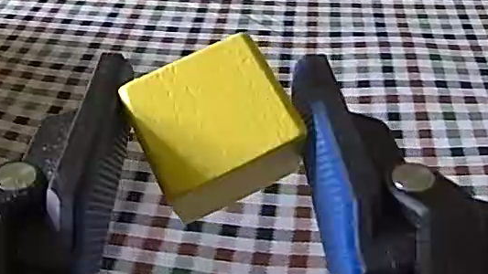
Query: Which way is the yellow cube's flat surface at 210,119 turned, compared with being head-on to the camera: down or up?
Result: up
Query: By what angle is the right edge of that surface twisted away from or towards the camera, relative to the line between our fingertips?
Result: towards the camera by 6°
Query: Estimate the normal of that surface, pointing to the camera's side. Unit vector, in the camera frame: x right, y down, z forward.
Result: (-0.04, -0.23, -0.97)
